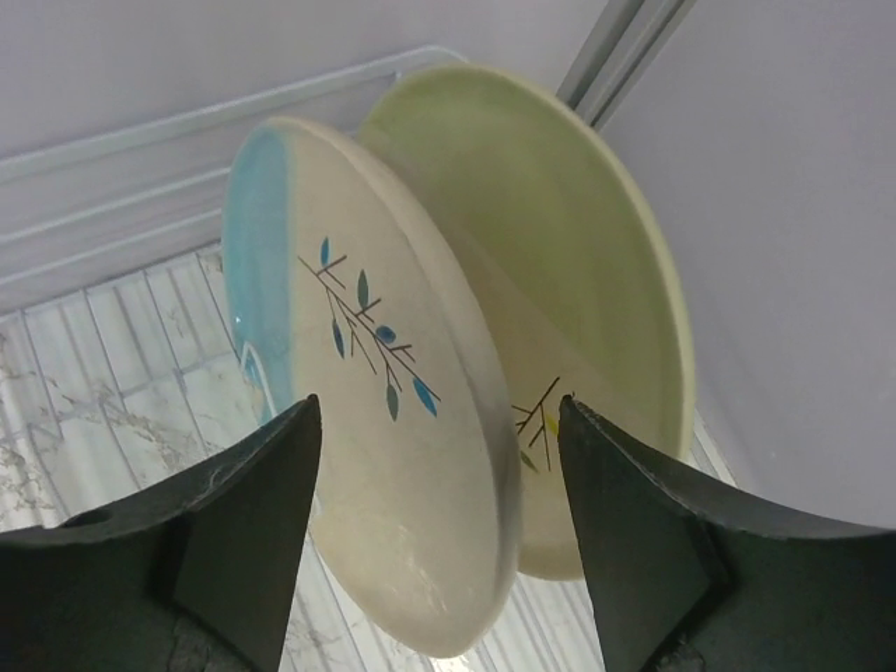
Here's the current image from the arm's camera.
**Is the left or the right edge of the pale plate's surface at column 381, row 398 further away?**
Left

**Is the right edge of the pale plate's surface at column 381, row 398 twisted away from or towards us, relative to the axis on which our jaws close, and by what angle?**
Towards by 52 deg

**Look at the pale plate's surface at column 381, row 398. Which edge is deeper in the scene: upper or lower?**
Lower

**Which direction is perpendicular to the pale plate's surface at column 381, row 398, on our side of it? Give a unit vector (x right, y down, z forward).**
x=-0.78, y=0.24, z=-0.58

